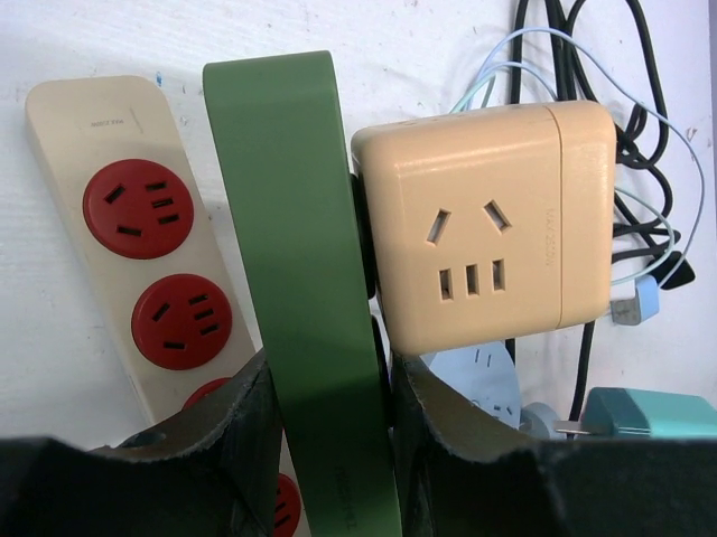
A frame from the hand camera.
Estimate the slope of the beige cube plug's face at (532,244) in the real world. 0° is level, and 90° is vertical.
37°.
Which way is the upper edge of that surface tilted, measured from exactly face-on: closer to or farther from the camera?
Closer.
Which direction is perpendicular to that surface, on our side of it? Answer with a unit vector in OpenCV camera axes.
x=0.06, y=0.31, z=-0.95
